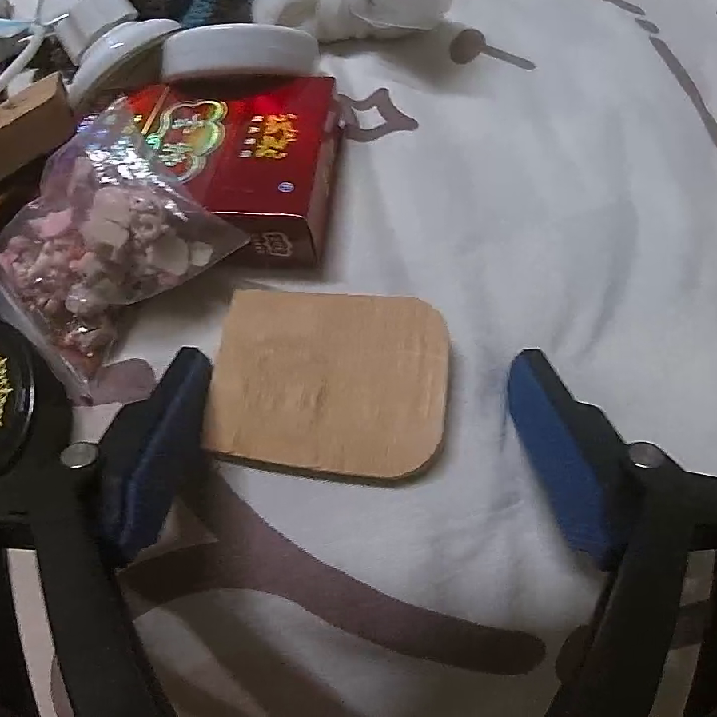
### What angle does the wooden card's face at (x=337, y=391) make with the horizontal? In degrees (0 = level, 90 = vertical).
4 degrees

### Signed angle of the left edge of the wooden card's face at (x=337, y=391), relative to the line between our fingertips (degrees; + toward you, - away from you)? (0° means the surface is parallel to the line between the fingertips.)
-5

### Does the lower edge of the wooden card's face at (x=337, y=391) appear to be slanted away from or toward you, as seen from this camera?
Toward

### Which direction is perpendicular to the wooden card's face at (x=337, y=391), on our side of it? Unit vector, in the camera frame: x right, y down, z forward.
(-0.08, -0.27, -0.96)

